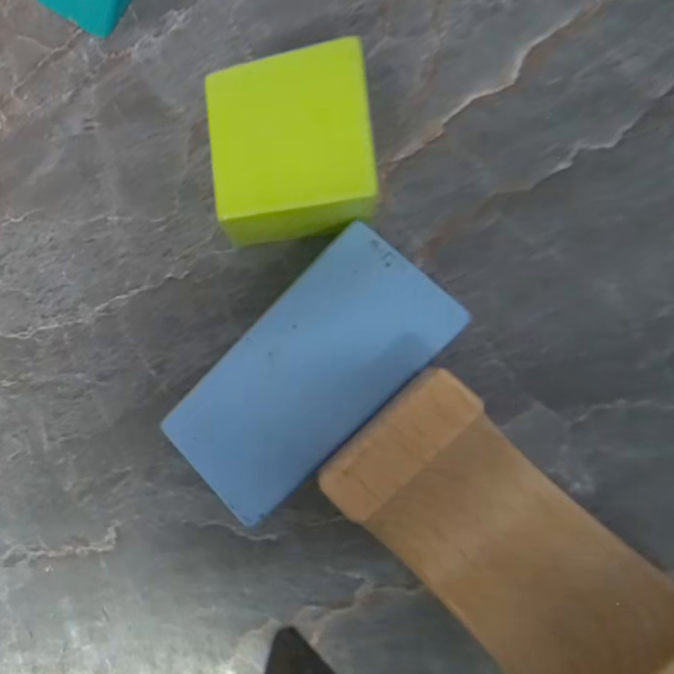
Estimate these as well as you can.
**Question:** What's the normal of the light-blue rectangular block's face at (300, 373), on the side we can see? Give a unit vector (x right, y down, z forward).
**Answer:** x=0.02, y=-0.06, z=-1.00

